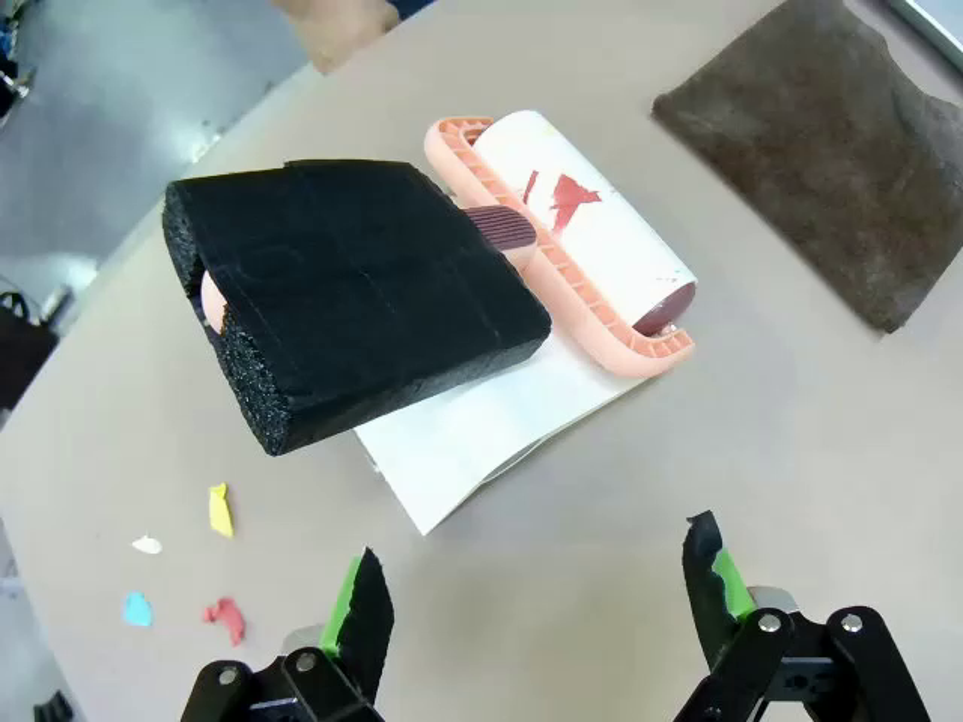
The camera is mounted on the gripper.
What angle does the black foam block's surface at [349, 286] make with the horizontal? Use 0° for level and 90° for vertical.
49°
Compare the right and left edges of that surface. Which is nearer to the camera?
left
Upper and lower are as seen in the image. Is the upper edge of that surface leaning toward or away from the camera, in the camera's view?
away
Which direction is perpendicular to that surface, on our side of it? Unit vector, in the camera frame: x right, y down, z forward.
(0.52, -0.52, -0.68)
